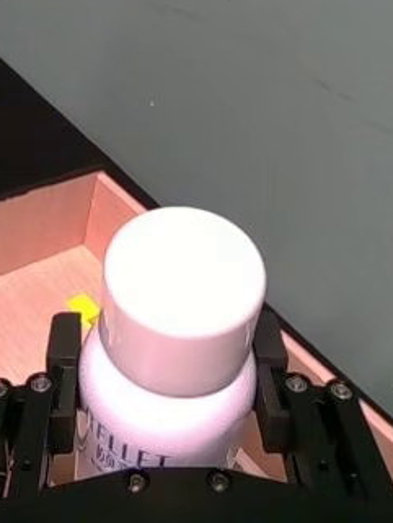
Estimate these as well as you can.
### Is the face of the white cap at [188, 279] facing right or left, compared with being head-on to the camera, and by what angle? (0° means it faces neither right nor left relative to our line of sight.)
Right by 7 degrees

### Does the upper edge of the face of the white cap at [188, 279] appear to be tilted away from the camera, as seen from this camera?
Yes

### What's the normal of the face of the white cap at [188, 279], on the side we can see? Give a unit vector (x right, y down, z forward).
(0.11, -0.67, -0.74)

